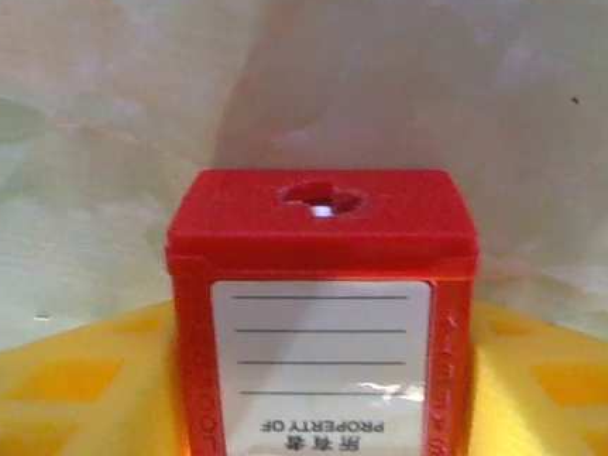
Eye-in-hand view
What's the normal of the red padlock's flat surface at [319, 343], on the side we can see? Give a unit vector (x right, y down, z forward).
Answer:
[-0.06, 0.49, -0.87]
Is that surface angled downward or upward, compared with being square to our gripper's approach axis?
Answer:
Upward.
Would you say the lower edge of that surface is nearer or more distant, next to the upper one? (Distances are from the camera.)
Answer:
More distant.
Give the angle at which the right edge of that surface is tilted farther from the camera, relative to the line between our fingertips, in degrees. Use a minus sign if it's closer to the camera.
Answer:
-1
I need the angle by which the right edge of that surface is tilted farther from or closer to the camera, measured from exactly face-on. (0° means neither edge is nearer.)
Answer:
Closer to the camera by 2 degrees.
